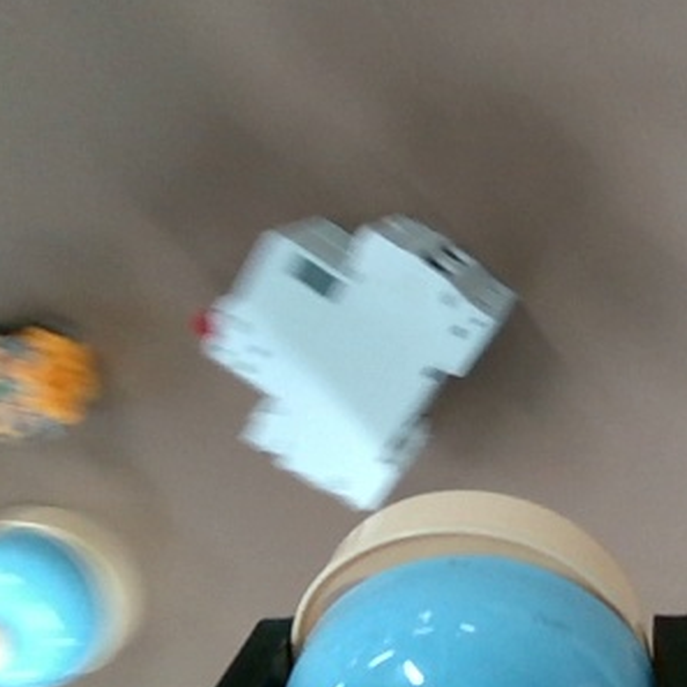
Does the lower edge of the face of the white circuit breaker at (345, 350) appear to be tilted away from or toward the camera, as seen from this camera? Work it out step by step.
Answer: Normal (right, down, forward): (-0.36, 0.25, -0.90)
Result: away
